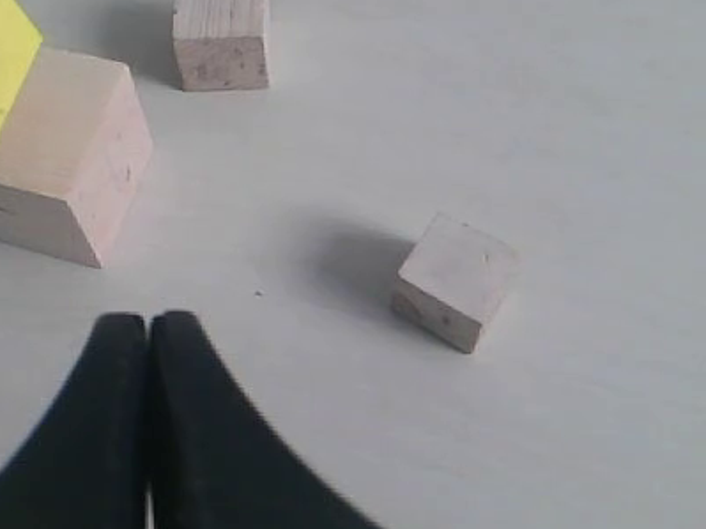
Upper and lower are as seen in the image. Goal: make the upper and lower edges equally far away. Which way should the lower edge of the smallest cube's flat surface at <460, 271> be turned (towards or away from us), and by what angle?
Turn it away from us by 24 degrees
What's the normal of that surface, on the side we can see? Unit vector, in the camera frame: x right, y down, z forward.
(0.02, -0.41, -0.91)
